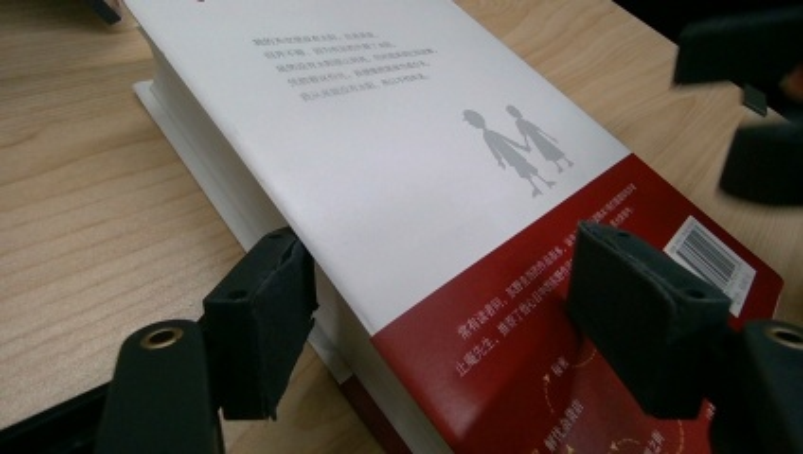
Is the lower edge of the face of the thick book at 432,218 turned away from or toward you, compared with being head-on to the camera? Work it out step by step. Normal (right, down, forward): x=0.30, y=-0.56, z=-0.77
Result: toward me
